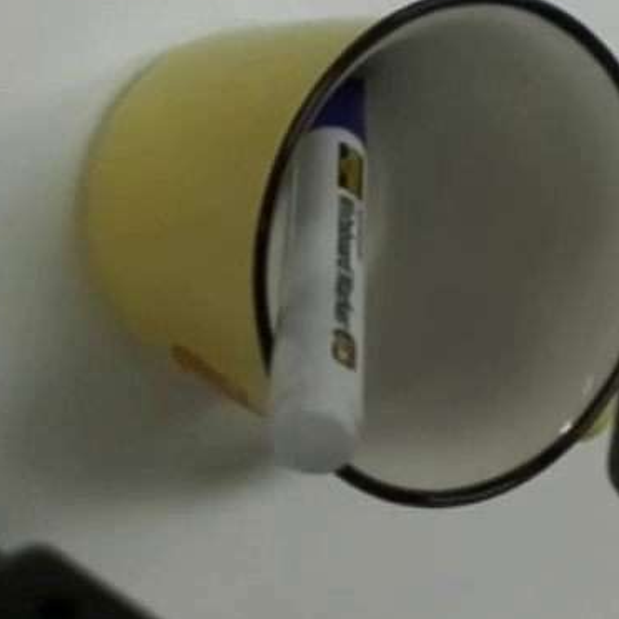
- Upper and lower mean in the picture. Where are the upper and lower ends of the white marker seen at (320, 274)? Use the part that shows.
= (333, 78) and (307, 472)
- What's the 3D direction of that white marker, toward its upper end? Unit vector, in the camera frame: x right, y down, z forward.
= x=0.05, y=-0.61, z=0.79
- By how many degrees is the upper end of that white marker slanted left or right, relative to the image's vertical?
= 4 degrees right
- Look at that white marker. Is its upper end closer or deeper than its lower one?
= Deeper
